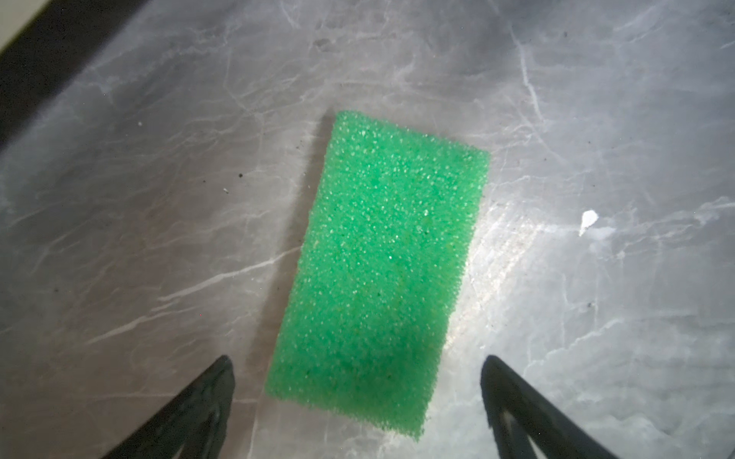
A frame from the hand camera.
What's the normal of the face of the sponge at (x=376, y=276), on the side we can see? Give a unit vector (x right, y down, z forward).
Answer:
[0.03, -0.03, -1.00]
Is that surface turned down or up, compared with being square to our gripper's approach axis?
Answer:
up
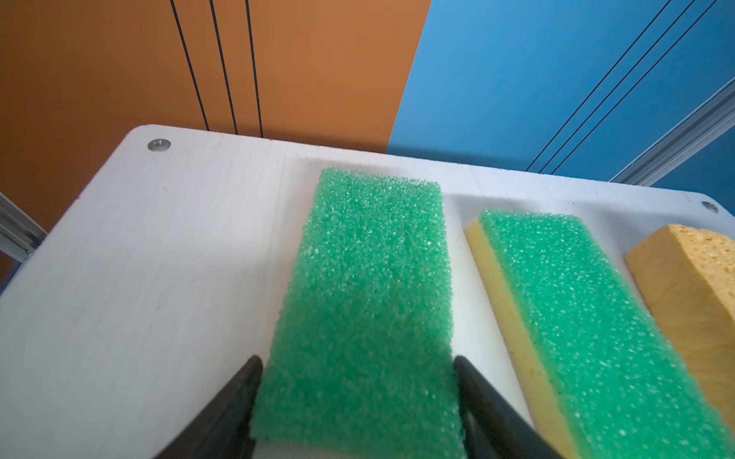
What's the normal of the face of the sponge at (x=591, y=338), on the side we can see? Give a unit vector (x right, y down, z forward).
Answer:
[0.18, -0.60, -0.78]
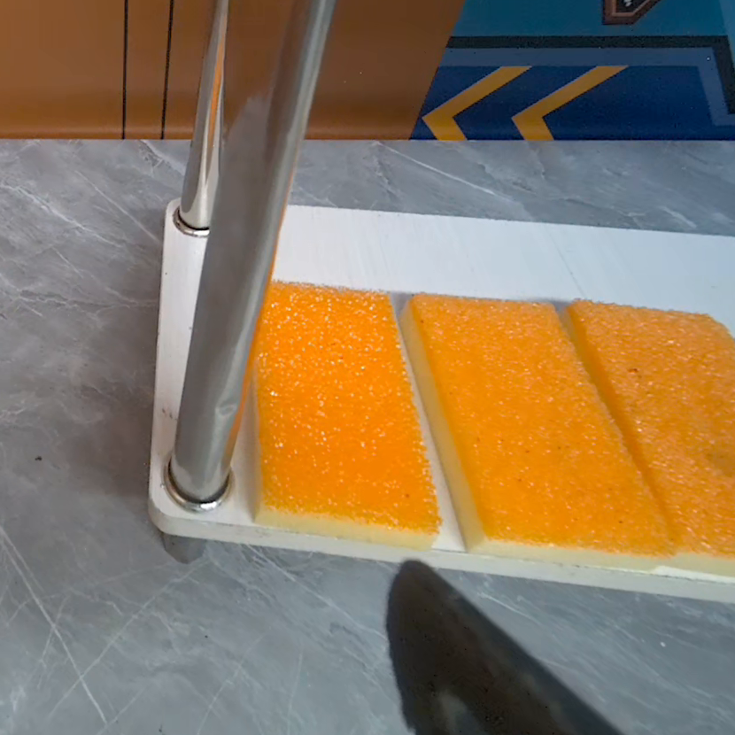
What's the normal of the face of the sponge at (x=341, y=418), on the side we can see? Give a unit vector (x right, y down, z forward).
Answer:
[0.29, -0.58, -0.76]
